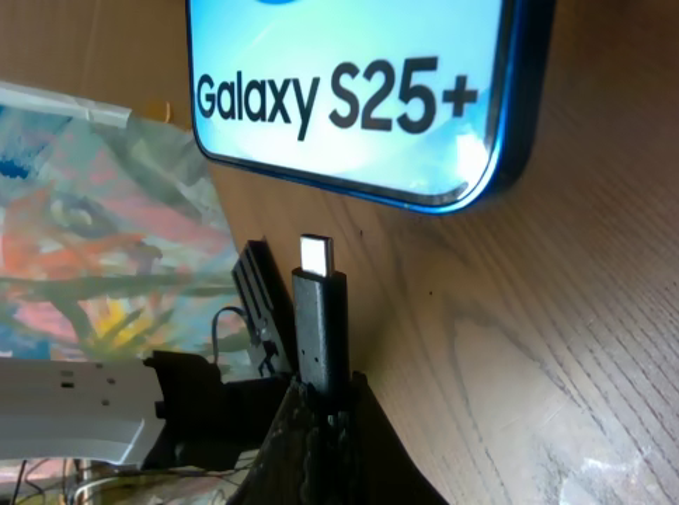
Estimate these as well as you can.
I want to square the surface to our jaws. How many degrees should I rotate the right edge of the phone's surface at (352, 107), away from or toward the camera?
turn it 49° away from the camera

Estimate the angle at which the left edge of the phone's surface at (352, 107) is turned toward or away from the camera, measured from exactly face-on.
45° away from the camera

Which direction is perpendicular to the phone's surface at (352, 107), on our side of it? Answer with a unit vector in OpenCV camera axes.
x=-0.73, y=0.17, z=-0.67

